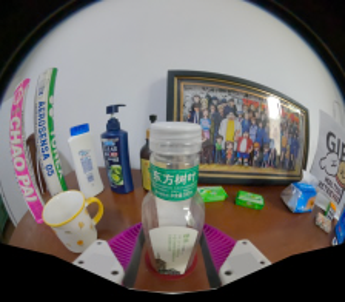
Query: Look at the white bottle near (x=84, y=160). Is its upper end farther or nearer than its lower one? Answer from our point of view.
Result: Nearer
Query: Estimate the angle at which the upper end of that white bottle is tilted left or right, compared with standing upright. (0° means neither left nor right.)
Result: 0°
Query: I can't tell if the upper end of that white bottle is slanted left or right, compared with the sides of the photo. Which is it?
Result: Left
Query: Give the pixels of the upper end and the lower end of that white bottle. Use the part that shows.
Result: (x=79, y=125) and (x=94, y=195)
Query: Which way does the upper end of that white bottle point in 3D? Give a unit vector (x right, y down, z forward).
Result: [0.01, -0.95, -0.31]
